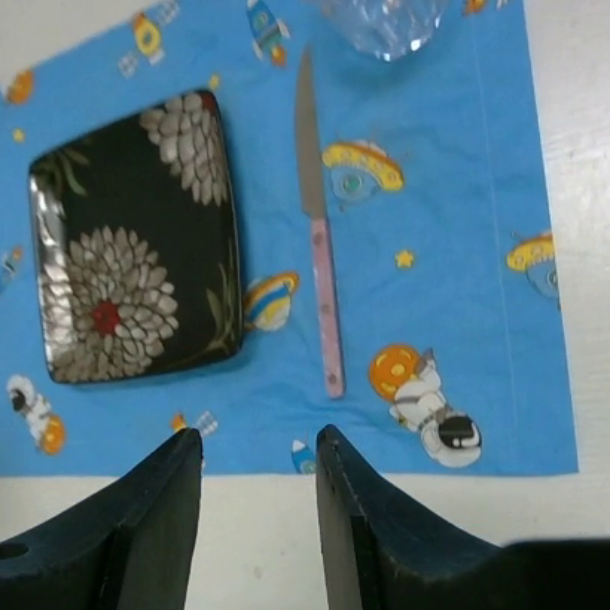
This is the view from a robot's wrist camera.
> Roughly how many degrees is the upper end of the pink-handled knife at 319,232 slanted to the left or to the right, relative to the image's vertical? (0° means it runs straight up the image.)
7 degrees left.
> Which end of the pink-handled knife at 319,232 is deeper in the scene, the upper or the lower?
Upper.
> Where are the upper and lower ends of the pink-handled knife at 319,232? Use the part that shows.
296,48 and 338,397
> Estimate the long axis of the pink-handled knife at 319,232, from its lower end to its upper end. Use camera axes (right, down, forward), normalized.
x=-0.12, y=-0.98, z=0.15
